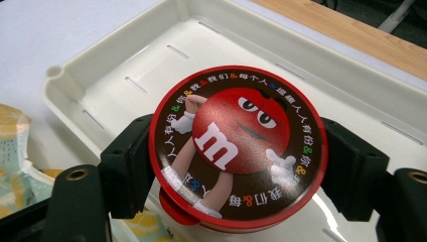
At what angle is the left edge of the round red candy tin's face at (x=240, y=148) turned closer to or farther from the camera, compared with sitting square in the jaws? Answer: 0 degrees.
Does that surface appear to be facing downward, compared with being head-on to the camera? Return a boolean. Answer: False
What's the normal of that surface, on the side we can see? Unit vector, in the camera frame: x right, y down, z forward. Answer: (0.01, -0.48, -0.88)
